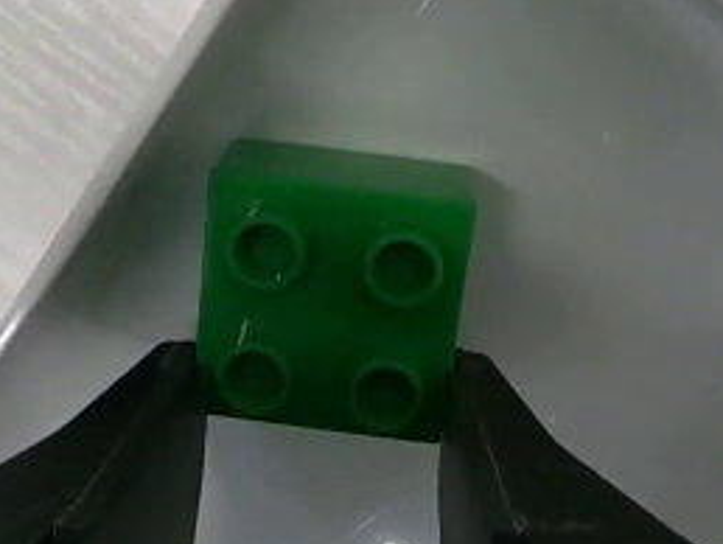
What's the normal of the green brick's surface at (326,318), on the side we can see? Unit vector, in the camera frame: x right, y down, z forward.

x=-0.10, y=0.29, z=-0.95

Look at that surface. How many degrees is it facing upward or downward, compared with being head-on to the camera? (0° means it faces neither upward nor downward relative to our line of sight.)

19° down.

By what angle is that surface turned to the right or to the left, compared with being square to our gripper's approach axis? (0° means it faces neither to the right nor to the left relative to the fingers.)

7° left.

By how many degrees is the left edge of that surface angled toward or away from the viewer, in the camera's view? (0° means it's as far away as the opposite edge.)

8° away.

